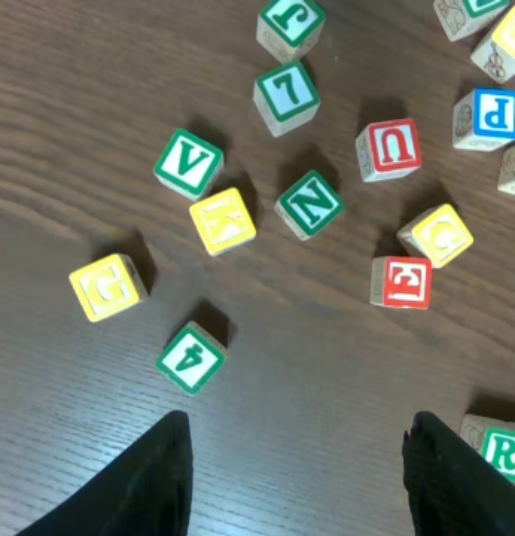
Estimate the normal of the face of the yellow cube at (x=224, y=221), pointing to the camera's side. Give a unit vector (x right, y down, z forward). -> (0.03, -0.01, -1.00)
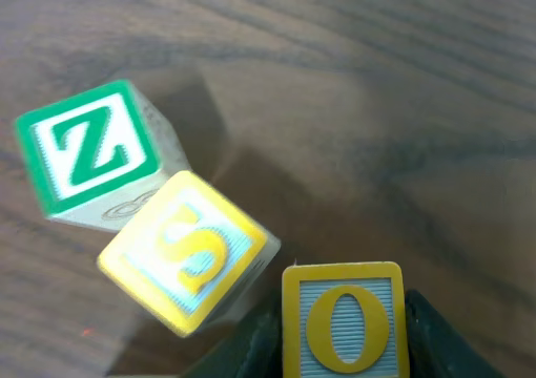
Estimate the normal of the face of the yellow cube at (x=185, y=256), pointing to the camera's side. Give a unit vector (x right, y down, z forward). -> (-0.12, -0.20, -0.97)
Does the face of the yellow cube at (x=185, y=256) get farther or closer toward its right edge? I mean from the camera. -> closer
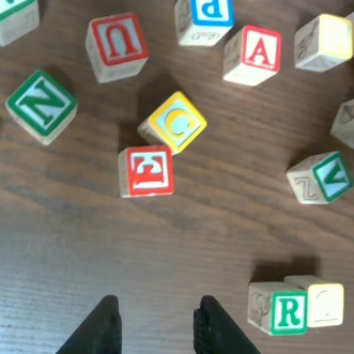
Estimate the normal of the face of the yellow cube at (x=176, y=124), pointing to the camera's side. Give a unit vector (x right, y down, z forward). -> (0.33, -0.05, -0.94)
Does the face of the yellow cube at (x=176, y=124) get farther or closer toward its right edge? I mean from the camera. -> farther
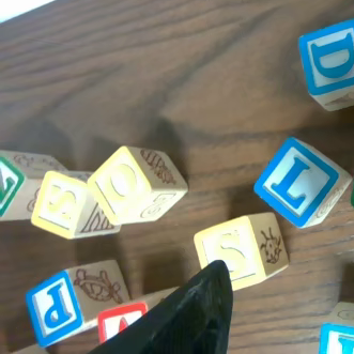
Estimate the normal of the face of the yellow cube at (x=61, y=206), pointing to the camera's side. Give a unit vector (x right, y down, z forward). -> (-0.58, -0.06, -0.81)
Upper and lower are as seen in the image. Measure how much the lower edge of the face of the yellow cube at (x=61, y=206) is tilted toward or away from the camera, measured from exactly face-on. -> 0 degrees
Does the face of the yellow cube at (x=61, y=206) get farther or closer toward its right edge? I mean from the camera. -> closer
